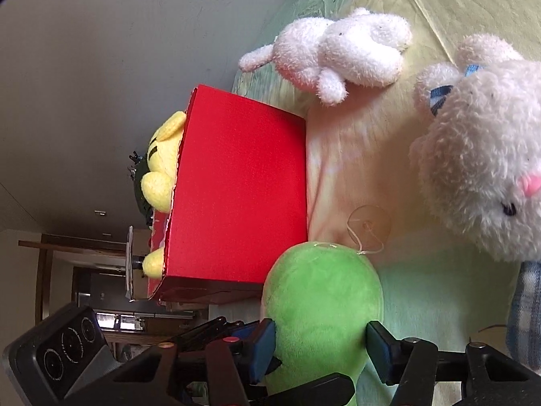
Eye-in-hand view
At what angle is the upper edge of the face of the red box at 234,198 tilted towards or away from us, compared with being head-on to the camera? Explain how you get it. Normal (right, down, forward): [0.46, -0.33, -0.83]
Result: away from us by 22 degrees
